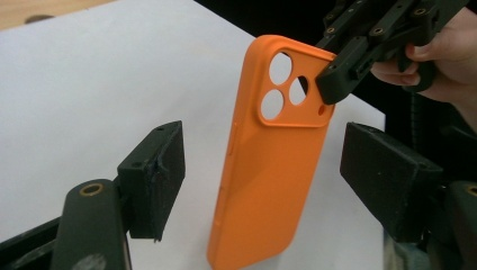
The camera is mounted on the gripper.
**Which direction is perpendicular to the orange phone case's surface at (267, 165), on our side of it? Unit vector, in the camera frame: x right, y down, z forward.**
[0.53, 0.34, -0.78]

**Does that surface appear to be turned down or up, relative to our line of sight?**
Down.

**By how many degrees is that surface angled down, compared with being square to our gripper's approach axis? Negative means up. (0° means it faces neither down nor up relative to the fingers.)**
5

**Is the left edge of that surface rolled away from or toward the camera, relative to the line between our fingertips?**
Toward the camera.

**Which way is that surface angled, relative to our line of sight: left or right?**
Right.

